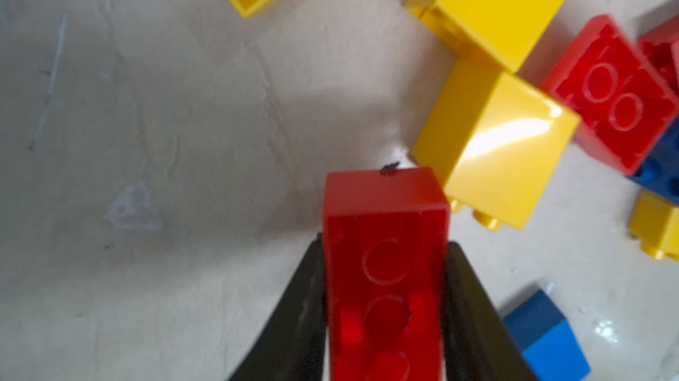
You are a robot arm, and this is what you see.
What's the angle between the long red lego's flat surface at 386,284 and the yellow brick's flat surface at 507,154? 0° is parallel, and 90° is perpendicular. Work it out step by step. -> Normal (right, down, forward): (-0.05, 0.41, -0.91)
Other normal: (0.08, 0.43, -0.90)
Result: 8 degrees
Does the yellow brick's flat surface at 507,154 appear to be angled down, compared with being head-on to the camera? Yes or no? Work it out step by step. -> Normal (right, down, forward): (0.08, 0.43, -0.90)
Result: yes
